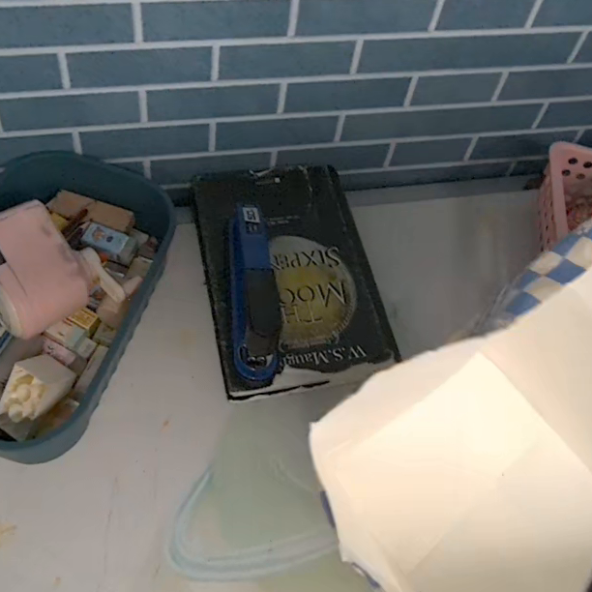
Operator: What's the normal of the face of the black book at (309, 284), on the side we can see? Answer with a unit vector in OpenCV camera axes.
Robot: x=0.16, y=-0.50, z=-0.85
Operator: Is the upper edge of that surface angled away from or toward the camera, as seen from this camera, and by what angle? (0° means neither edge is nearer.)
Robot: away by 31°
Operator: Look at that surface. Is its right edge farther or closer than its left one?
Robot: farther
